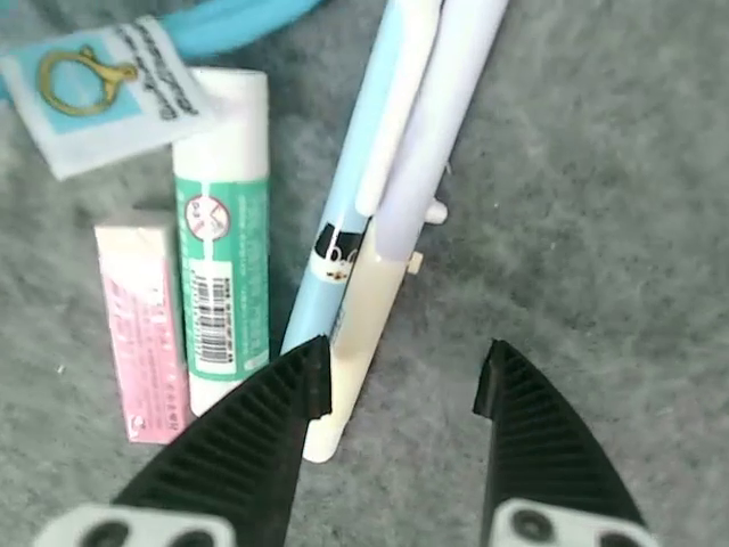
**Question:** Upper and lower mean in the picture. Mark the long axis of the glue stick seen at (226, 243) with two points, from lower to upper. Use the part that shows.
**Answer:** (223, 414) and (228, 67)

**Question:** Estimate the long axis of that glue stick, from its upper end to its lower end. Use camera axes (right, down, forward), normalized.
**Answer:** (-0.10, 0.95, 0.30)

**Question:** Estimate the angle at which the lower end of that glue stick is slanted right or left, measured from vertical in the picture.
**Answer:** 1 deg left

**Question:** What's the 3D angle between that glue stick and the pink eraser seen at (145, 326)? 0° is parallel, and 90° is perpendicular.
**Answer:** 5 deg

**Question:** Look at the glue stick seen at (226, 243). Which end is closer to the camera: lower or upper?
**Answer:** upper

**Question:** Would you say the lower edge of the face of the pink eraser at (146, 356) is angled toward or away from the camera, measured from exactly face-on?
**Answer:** away

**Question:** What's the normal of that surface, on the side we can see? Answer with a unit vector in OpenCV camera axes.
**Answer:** (0.05, 0.37, -0.93)

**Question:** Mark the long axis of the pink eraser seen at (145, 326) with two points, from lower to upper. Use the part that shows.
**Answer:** (160, 444) and (129, 210)

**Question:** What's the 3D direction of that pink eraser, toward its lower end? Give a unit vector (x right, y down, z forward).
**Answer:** (-0.03, 0.93, 0.36)

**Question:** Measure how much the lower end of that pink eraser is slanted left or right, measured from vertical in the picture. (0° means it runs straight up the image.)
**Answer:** 8 deg right

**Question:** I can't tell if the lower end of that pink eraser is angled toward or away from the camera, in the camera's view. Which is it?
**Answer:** away

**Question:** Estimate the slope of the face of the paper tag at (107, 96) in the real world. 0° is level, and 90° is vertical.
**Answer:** 47 deg

